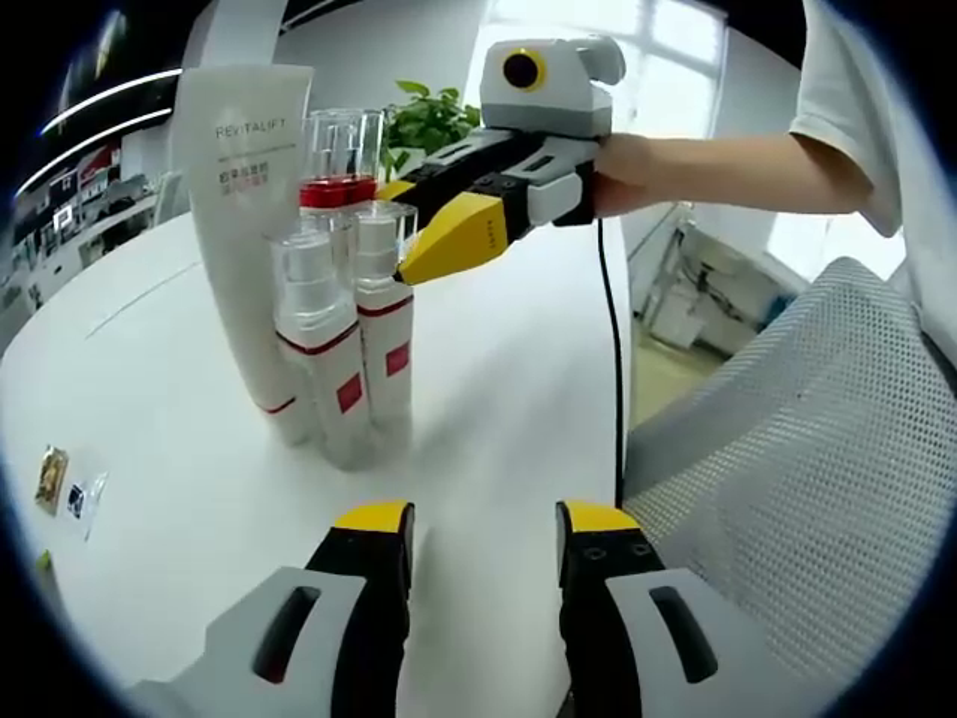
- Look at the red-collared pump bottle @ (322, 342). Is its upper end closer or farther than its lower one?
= closer
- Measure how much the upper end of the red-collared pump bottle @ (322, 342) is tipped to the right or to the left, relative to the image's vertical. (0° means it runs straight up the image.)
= left by 13°
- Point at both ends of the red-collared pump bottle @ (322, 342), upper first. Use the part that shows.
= (302, 216) and (359, 465)
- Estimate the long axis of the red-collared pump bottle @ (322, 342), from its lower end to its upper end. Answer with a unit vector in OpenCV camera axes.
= x=0.06, y=-0.81, z=-0.59
